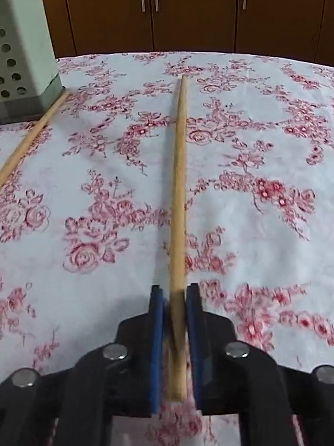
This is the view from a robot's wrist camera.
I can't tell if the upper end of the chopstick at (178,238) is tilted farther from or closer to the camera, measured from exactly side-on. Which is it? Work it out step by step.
Ends: upper (181,75); lower (174,400)
Axis, lower to upper (right, down, forward): (0.04, -0.78, 0.63)
Result: Farther from the camera.
